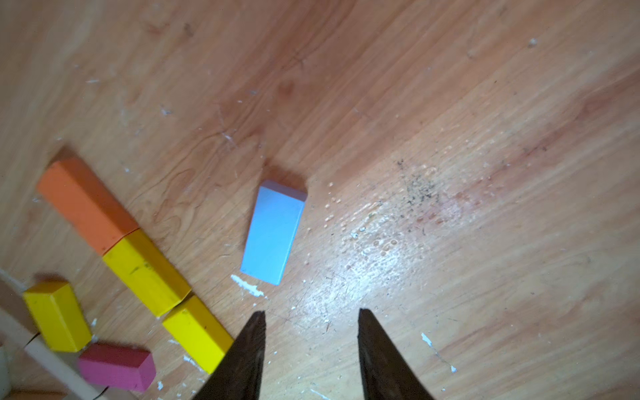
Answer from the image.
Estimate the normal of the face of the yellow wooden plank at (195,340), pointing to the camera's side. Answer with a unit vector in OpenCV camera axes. (-0.06, 0.29, -0.96)
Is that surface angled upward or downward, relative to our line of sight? downward
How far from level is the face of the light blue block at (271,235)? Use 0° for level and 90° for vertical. 1 deg
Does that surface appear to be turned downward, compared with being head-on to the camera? yes
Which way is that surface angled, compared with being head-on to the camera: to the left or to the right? to the left
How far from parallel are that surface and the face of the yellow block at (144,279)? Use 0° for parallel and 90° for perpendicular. 2 deg
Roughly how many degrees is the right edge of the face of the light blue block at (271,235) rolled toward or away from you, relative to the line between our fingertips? 7 deg toward me
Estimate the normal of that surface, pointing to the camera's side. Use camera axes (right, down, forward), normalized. (-0.10, 0.30, -0.95)
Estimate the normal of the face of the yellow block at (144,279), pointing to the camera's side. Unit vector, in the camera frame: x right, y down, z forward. (-0.06, 0.30, -0.95)
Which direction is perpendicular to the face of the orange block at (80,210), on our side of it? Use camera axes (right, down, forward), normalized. (-0.05, 0.26, -0.96)
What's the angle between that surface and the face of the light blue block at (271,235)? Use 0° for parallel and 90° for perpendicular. 4 deg
